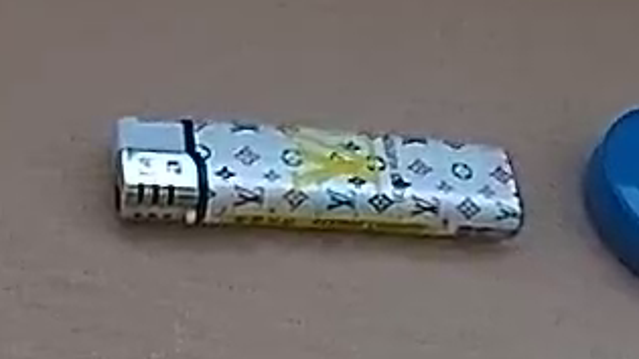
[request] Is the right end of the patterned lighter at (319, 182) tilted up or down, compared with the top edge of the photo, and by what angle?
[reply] Down by 4°
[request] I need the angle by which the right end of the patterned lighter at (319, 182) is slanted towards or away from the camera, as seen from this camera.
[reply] Away by 15°
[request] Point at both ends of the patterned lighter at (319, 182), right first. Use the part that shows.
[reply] (527, 199) and (111, 173)
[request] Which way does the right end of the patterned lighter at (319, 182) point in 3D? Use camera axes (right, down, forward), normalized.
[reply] [0.96, 0.07, 0.25]
